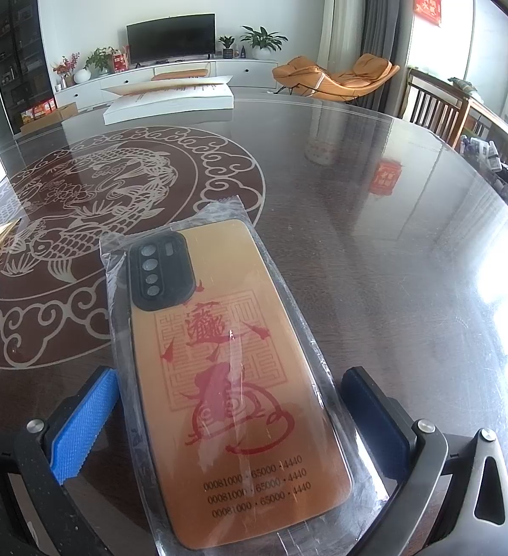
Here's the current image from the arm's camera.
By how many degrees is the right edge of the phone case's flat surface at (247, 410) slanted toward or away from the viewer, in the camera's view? 1 degree away from the viewer
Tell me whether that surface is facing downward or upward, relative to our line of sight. Upward
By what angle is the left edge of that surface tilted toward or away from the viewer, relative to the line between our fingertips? 3 degrees away from the viewer
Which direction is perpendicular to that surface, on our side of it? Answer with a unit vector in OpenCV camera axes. (0.04, -0.60, -0.80)
